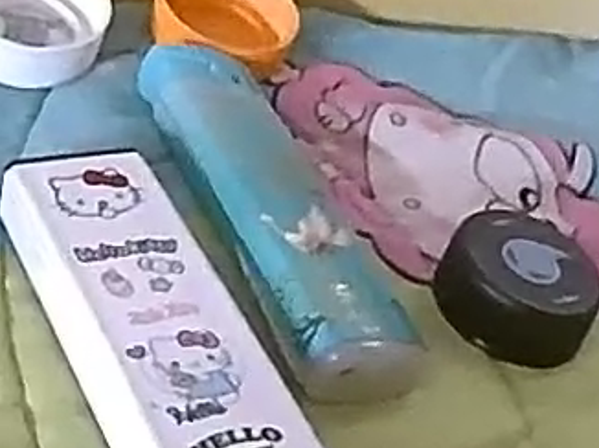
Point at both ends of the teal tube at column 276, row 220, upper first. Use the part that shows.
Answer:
column 166, row 38 and column 380, row 405
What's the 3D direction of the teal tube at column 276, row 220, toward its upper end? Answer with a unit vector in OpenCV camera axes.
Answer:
[-0.40, -0.66, 0.63]
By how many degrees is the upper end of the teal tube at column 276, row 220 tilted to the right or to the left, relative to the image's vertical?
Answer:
30° left
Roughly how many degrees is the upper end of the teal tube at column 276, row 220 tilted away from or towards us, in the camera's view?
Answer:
42° away
